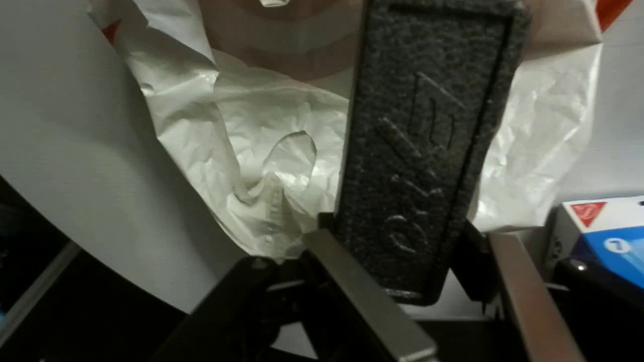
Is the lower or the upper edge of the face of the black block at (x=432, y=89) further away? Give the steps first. Normal (right, down, forward): x=-0.09, y=0.48, z=-0.87
Result: Lower
